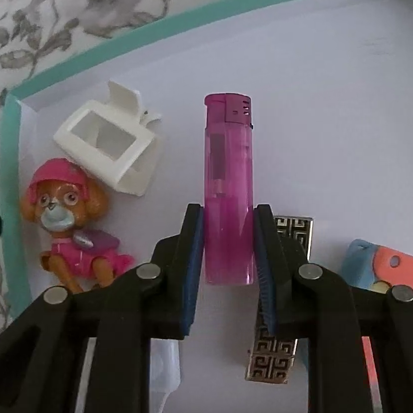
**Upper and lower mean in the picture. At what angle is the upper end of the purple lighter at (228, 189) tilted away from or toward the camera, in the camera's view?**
9 deg away from the camera

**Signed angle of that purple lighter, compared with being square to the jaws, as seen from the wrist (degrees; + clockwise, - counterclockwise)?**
-2

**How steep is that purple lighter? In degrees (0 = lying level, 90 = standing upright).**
3 deg

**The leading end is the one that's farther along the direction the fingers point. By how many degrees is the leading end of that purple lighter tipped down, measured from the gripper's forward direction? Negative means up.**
-57

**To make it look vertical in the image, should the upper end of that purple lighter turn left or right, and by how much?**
Turn it 1 deg right

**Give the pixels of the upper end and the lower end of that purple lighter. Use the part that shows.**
(226, 93) and (231, 284)

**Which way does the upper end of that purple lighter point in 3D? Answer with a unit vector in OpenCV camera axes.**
(-0.01, -1.00, 0.08)

